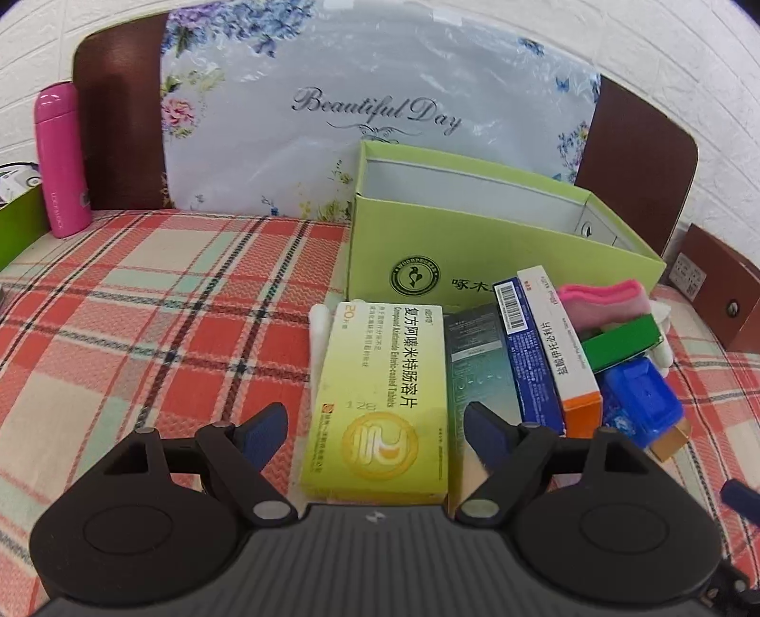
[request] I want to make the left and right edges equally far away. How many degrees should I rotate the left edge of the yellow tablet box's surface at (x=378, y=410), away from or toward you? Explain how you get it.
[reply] Normal (right, down, forward): [-0.02, -0.72, -0.69]
Result: turn it toward me by 1°
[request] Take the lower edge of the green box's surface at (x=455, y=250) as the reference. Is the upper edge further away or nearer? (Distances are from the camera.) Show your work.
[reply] Normal (right, down, forward): [0.01, 0.65, -0.76]
Result: nearer
